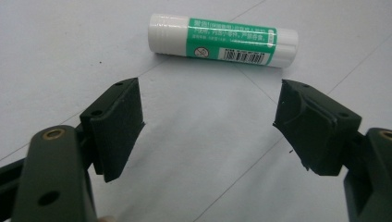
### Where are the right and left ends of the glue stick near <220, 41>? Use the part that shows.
<296, 52> and <148, 31>

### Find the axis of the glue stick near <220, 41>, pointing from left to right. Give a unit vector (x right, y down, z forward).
(0.99, 0.15, -0.03)

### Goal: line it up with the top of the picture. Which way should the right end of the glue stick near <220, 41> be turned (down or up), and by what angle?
turn it 8 degrees up

